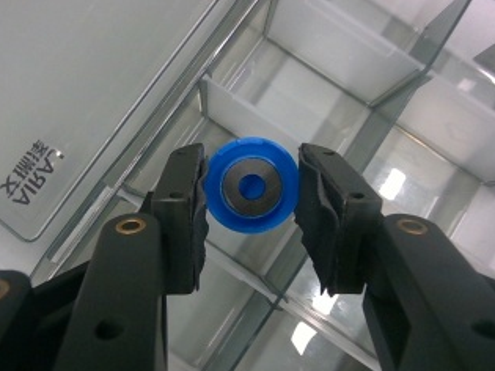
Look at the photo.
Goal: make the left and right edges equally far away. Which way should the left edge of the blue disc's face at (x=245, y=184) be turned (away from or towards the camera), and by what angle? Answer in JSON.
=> {"turn": "away", "degrees": 2}
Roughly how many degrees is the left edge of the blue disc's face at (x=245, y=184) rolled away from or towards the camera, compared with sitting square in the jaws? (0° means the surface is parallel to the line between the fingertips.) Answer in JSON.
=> {"direction": "away", "degrees": 1}
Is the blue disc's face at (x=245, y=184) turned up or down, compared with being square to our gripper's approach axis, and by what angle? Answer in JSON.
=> {"direction": "up", "degrees": 8}
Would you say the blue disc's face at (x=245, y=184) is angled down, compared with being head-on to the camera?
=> yep
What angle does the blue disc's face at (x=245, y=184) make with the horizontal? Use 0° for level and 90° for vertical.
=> 15°
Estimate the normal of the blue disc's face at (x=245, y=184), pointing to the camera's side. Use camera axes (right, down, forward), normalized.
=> x=0.03, y=0.16, z=-0.99
